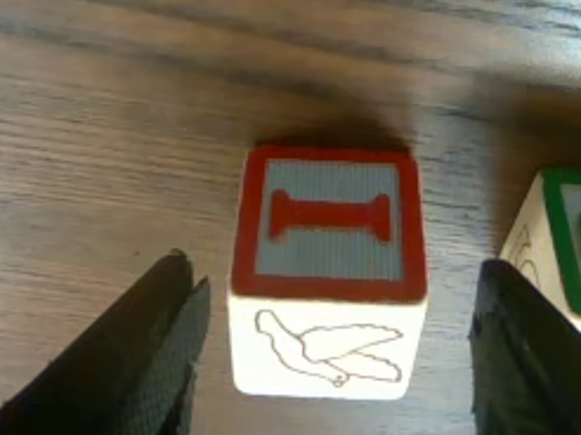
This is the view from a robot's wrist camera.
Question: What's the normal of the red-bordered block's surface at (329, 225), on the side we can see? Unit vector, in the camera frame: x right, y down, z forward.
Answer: (0.04, -0.59, -0.81)

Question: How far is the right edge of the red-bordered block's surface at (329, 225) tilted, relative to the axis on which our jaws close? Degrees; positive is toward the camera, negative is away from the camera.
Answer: -4

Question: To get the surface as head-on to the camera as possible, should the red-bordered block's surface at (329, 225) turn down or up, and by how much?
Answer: Turn it 36° down

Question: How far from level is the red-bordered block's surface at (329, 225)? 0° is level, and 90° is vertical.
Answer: 89°

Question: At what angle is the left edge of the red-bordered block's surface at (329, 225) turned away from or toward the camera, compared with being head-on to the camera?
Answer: 5° toward

